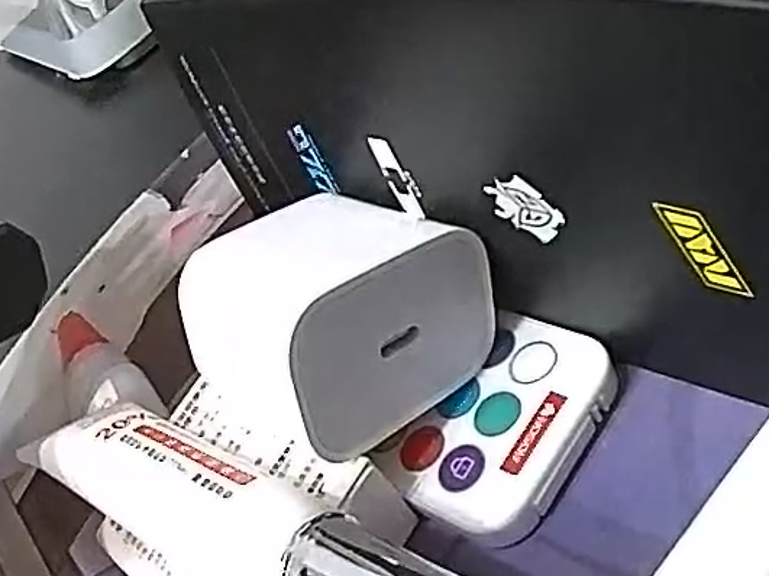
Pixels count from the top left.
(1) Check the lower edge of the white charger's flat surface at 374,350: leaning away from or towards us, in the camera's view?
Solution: Away
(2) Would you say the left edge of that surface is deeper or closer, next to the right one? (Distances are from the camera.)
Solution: Closer
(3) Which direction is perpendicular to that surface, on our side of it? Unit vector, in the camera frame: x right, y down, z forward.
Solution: x=0.59, y=0.21, z=-0.78
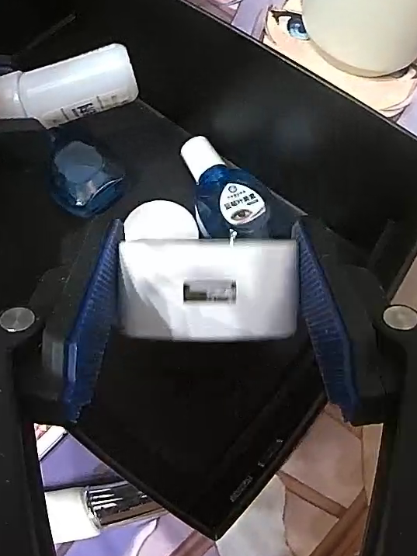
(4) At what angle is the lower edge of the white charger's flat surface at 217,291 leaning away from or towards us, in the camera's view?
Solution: Away by 11°
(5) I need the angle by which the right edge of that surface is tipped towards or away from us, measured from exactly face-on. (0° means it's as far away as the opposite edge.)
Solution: Away by 3°
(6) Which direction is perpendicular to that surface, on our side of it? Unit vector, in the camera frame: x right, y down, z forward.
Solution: x=0.03, y=0.16, z=-0.99
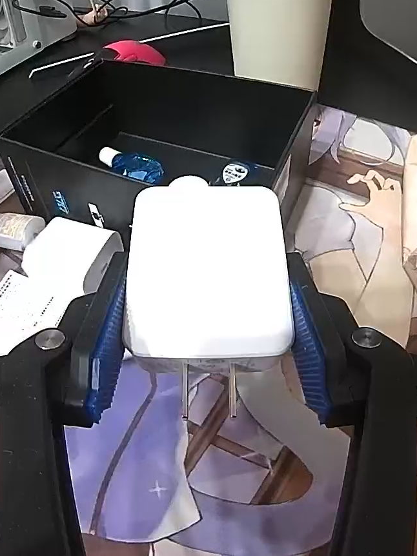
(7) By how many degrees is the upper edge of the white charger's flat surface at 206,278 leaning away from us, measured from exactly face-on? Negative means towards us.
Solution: 23
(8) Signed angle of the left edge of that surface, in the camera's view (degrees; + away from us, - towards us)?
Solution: 2
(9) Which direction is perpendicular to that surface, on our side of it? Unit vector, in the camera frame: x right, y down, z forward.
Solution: x=-0.03, y=-0.39, z=-0.92
